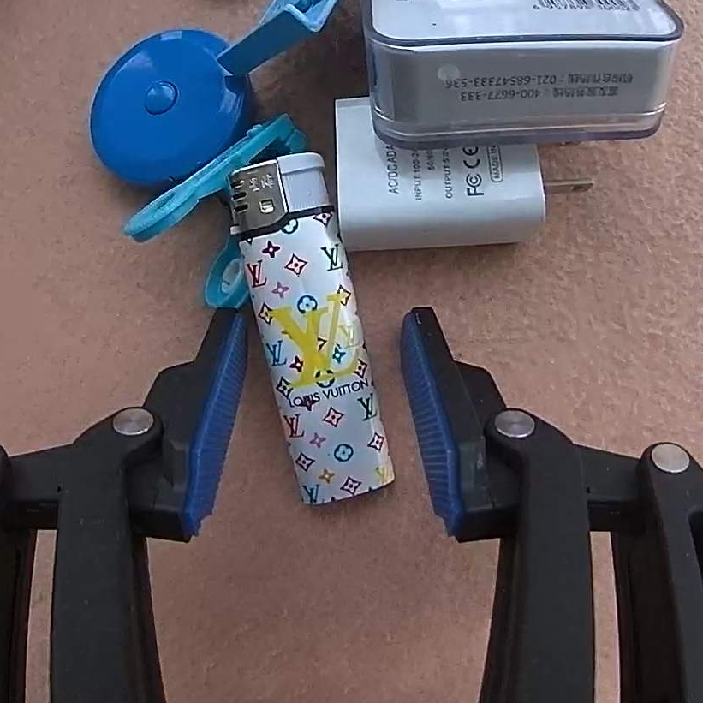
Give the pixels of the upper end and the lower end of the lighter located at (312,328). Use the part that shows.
(274,157) and (354,497)
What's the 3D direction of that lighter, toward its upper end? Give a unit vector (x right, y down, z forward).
[-0.22, -0.96, -0.16]
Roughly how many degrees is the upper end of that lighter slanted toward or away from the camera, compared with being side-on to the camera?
6° toward the camera
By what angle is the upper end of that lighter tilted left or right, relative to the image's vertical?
13° left
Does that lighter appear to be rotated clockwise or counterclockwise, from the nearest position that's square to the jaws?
counterclockwise
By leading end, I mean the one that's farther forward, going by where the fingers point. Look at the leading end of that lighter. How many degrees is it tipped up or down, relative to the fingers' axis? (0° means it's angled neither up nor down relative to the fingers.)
66° up
